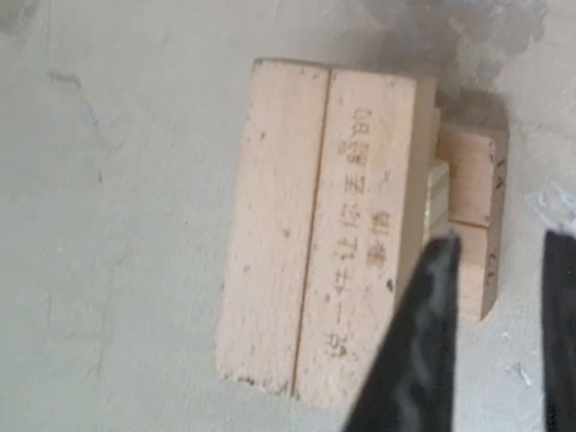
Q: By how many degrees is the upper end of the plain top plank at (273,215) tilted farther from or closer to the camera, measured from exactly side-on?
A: 15° closer to the camera
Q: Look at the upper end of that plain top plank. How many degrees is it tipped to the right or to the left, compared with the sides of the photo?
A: 7° to the right
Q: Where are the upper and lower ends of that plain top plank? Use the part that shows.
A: (290,61) and (252,396)
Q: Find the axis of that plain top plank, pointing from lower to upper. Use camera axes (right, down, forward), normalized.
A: x=0.06, y=-0.97, z=-0.25
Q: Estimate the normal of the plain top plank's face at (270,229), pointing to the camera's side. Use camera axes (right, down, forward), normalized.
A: x=-0.55, y=0.18, z=-0.82
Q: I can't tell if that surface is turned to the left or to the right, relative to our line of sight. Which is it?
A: to the left
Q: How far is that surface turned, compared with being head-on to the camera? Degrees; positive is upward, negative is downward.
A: -13
